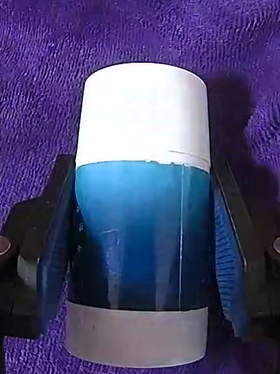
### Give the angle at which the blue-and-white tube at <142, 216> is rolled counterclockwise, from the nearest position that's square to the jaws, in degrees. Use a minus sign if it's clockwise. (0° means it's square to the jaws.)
-3

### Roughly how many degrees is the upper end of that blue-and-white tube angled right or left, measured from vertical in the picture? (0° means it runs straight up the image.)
2 degrees right

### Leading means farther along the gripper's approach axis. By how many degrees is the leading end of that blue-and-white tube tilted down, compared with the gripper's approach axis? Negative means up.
-53

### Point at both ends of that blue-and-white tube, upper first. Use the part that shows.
<148, 63> and <136, 367>

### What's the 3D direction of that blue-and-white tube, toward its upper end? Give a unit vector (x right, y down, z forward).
x=0.04, y=-1.00, z=0.08

